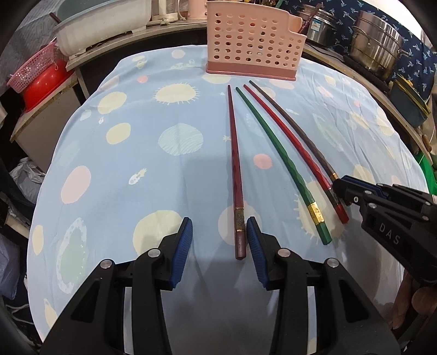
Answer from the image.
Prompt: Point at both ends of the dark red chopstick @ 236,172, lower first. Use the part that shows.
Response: 240,259 and 228,85

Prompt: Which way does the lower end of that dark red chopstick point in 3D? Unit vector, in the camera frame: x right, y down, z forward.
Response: x=0.00, y=0.85, z=-0.53

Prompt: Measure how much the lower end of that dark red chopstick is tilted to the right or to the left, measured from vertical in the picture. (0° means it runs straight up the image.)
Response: Right by 4 degrees.

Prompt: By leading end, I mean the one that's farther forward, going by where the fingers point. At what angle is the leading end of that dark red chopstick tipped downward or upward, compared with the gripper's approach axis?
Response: Up by 42 degrees.

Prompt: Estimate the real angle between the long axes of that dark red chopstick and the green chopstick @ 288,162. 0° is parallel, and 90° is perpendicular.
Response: 16 degrees.

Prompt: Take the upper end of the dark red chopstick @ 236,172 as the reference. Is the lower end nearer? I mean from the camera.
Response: Yep.

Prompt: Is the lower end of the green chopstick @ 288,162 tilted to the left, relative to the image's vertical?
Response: Nope.

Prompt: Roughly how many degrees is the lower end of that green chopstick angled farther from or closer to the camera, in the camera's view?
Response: Closer by 34 degrees.

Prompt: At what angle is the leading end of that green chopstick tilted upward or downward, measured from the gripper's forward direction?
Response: Up by 43 degrees.

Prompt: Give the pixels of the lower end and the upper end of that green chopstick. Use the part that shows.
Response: 328,243 and 236,87

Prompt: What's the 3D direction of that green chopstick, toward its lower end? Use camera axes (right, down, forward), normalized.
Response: x=0.27, y=0.82, z=-0.51

